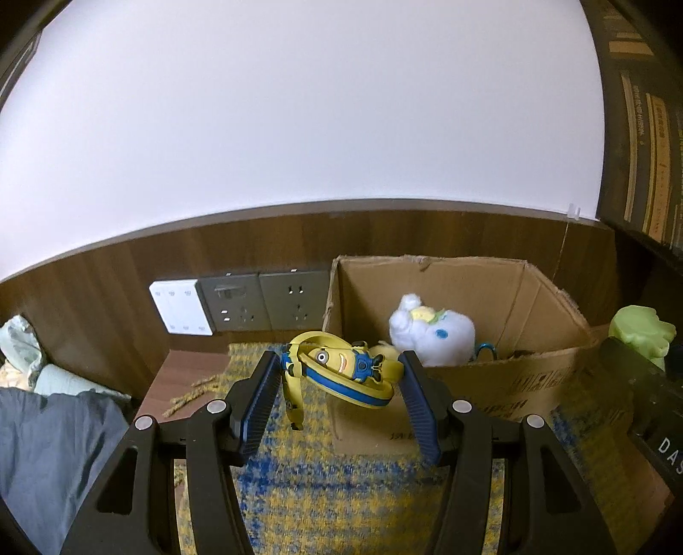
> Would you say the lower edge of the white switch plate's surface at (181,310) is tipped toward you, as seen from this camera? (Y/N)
N
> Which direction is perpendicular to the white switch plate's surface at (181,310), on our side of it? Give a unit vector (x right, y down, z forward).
x=-0.01, y=0.48, z=-0.88
